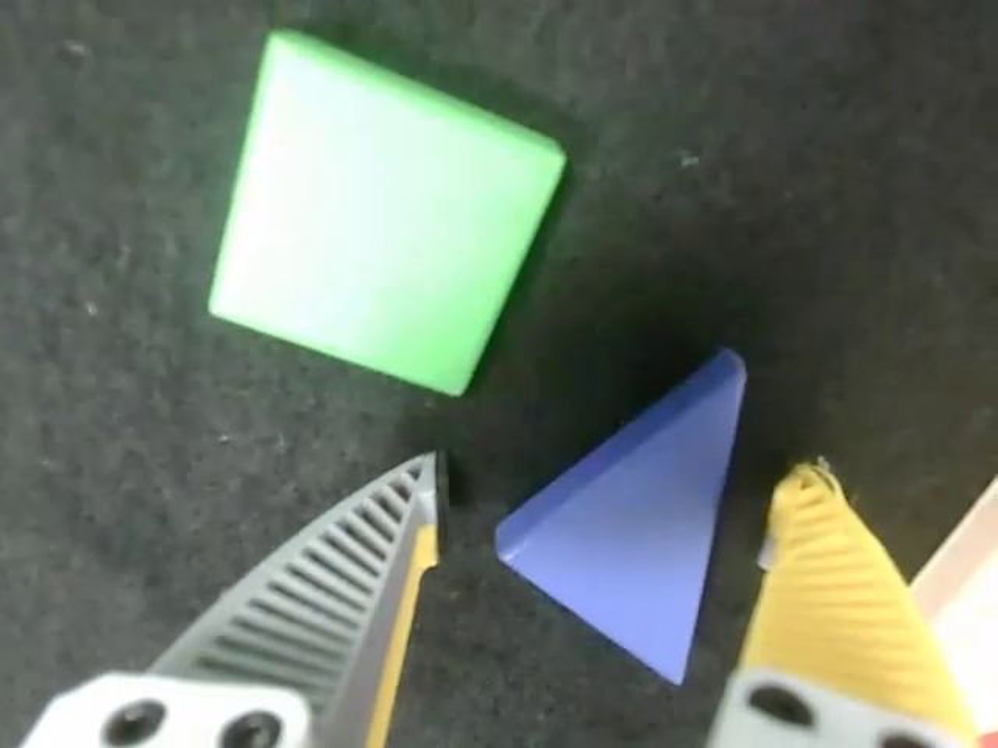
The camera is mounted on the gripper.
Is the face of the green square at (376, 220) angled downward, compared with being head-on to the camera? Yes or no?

Yes.

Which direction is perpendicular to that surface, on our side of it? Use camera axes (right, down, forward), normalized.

x=0.02, y=0.47, z=-0.88

